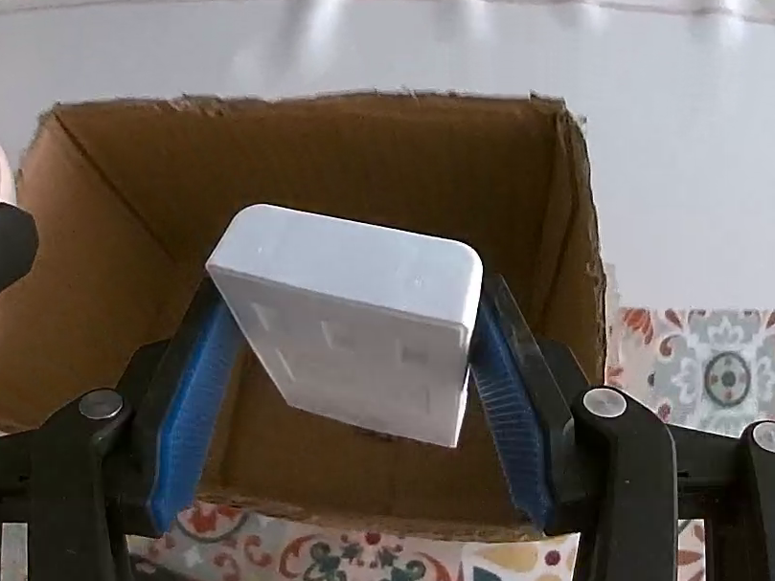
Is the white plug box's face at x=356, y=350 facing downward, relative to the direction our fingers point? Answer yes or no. yes
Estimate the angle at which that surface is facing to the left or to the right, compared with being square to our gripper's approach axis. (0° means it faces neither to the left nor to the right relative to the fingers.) left by 18 deg
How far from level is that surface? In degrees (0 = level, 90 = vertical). 79 deg
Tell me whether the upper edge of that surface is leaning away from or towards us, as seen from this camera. towards
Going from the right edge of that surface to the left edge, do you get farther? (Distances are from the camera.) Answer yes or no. yes
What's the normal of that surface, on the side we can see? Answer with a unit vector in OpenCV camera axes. (-0.23, 0.82, -0.52)
